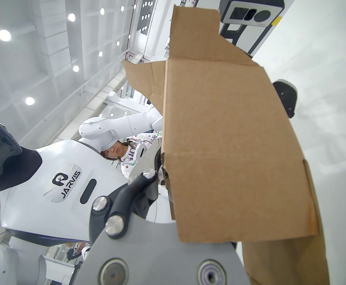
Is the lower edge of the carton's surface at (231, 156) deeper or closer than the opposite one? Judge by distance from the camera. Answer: Closer.
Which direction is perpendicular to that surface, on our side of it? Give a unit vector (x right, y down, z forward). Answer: [0.02, -0.43, -0.90]
